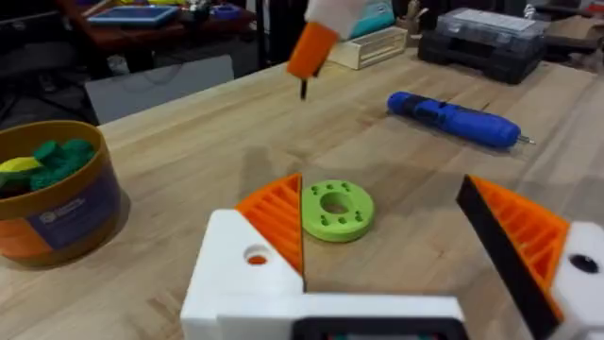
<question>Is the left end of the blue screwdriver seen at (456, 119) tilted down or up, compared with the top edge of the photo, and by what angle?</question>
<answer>Up by 17°</answer>
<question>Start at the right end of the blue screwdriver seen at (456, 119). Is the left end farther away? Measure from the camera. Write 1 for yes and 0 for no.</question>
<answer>1</answer>
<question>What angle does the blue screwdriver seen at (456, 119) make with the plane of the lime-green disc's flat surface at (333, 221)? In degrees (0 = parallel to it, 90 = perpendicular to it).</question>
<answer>3°</answer>
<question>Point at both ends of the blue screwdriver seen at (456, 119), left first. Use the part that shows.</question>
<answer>(388, 99) and (534, 143)</answer>
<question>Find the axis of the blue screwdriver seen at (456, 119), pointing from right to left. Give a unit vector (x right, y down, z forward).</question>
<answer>[-0.75, -0.38, 0.54]</answer>
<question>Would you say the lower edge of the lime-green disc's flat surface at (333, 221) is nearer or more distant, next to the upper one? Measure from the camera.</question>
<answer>Nearer</answer>
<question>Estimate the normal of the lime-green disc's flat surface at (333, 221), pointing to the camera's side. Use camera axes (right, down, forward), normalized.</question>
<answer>[0.02, -0.79, -0.61]</answer>
